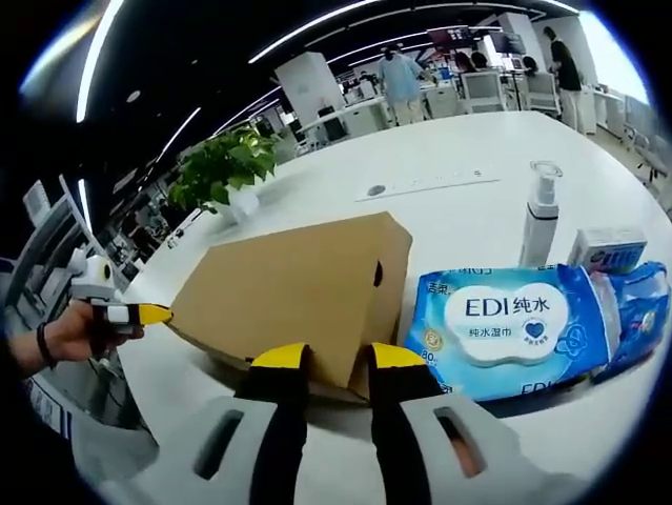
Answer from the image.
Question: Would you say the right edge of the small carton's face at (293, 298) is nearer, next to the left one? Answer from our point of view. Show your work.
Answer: Normal (right, down, forward): (-0.42, -0.64, -0.64)
Result: Yep.

